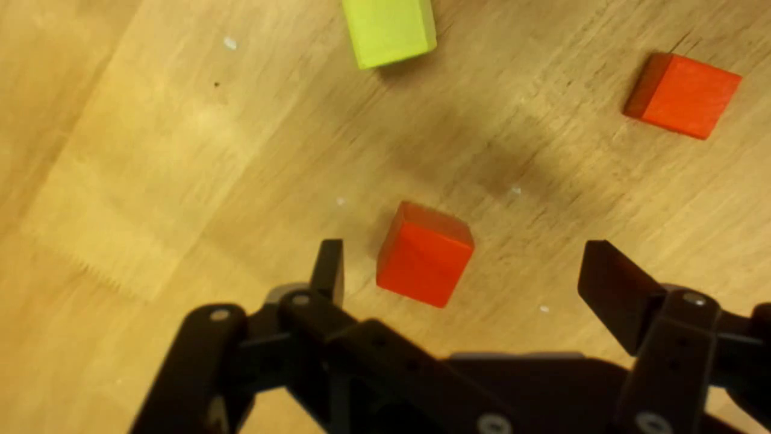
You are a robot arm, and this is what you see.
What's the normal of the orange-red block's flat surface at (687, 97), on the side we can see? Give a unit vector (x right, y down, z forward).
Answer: (-0.05, 0.35, -0.93)
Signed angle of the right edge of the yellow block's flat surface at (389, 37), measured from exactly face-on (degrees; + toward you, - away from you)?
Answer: 2
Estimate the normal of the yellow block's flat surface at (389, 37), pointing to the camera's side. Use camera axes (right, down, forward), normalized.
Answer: (-0.05, 0.40, -0.92)
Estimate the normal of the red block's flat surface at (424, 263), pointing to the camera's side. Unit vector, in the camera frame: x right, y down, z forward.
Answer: (-0.03, 0.35, -0.94)
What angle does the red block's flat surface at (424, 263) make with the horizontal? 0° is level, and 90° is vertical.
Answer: 1°
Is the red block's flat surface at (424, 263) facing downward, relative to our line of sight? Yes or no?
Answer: Yes
